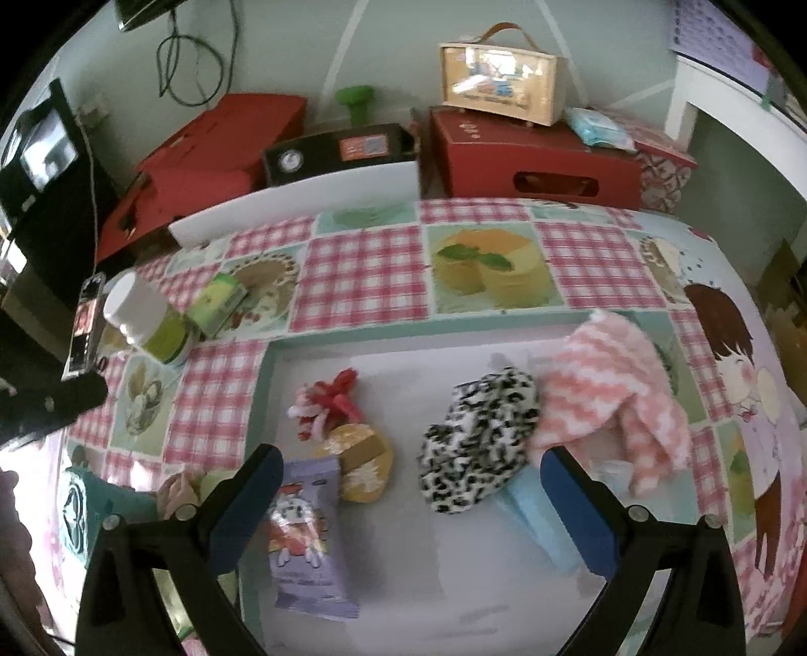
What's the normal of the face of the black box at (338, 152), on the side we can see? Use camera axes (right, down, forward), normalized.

x=0.11, y=0.55, z=-0.83

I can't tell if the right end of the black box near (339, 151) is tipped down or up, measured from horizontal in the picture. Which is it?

up

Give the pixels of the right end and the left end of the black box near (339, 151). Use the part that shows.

(416, 140) and (263, 170)

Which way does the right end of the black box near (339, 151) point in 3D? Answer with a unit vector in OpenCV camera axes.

x=0.99, y=-0.16, z=0.02

